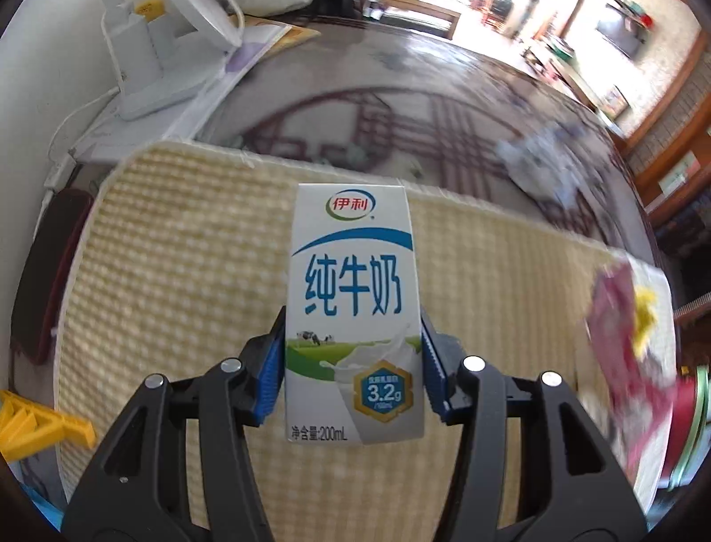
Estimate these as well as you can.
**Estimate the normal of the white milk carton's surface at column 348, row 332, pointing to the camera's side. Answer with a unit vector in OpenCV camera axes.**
(0.14, -0.26, -0.96)

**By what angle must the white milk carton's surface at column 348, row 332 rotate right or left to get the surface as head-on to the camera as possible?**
Turn it 7 degrees left

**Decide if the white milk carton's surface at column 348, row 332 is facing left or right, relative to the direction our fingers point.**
Right

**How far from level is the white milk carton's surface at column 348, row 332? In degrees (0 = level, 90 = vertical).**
5 degrees

